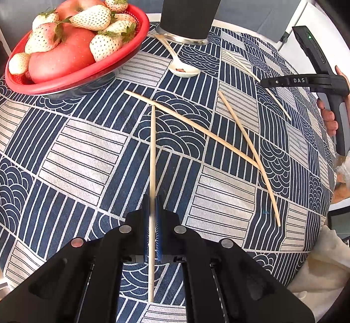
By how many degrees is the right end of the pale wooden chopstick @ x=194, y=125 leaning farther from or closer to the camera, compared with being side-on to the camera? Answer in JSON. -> {"direction": "farther", "degrees": 5}
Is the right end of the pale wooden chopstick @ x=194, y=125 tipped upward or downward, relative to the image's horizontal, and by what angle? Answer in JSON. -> {"direction": "down", "degrees": 30}
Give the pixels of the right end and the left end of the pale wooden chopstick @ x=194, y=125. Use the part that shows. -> x=259, y=167 and x=124, y=90
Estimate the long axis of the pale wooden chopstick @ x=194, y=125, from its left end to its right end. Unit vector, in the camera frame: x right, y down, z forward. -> (0.87, 0.49, 0.07)
